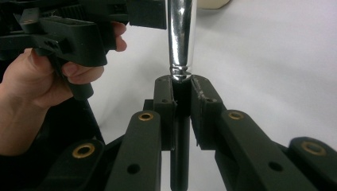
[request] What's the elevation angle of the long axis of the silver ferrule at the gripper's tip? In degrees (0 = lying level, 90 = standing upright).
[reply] 33°
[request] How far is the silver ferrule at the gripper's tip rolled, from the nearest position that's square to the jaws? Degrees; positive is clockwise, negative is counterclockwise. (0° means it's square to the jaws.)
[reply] -1
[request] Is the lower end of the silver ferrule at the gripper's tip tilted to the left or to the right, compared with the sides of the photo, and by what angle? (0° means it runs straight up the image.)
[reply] 0°
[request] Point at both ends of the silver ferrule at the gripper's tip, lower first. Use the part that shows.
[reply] x=181, y=81 and x=181, y=0
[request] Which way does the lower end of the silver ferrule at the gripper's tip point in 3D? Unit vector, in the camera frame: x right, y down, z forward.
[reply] x=0.01, y=0.97, z=0.23
